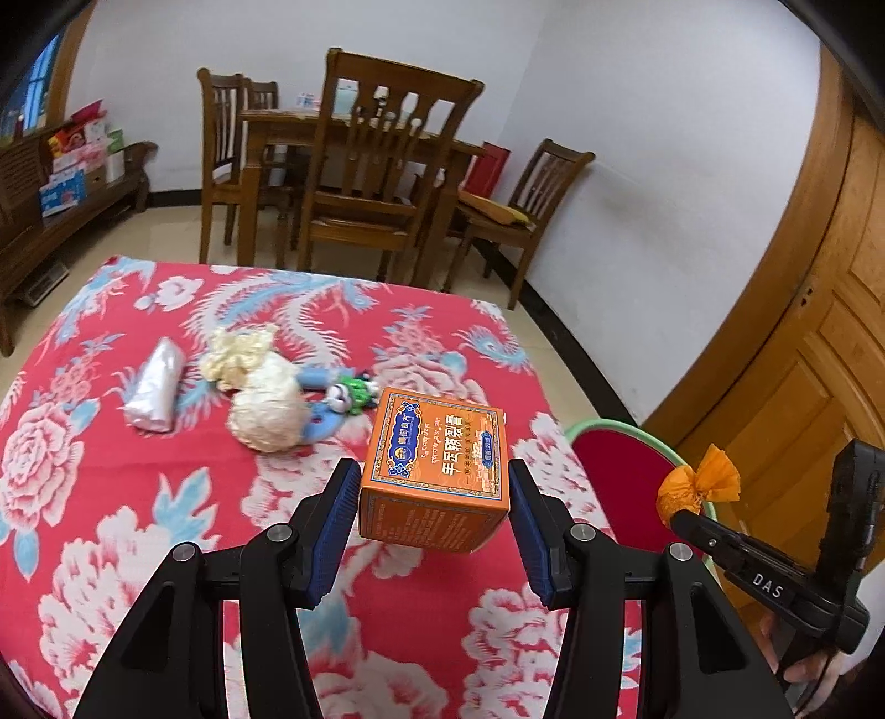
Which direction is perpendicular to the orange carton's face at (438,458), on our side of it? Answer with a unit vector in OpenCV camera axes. (0.19, -0.72, -0.66)
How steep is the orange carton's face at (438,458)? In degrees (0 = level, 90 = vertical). 8 deg.
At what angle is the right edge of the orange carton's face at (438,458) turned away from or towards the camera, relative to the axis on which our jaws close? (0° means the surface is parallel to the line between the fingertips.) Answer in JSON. {"direction": "away", "degrees": 9}
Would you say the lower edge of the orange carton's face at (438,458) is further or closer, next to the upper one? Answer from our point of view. Closer.
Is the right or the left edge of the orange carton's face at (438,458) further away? Right.
